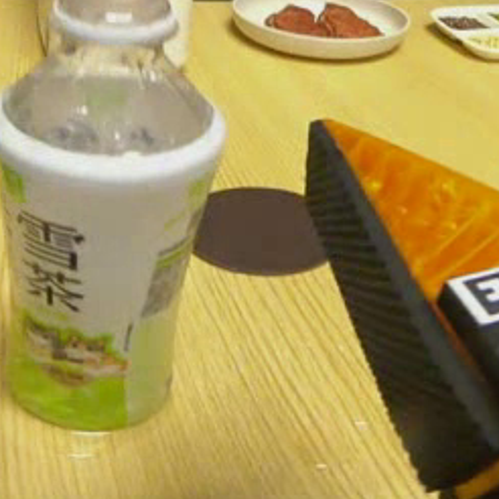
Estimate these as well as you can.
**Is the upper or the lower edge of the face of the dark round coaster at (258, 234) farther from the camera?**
upper

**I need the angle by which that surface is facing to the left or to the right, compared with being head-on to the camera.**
8 degrees right

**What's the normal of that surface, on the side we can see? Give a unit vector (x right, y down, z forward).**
x=0.09, y=-0.72, z=-0.69

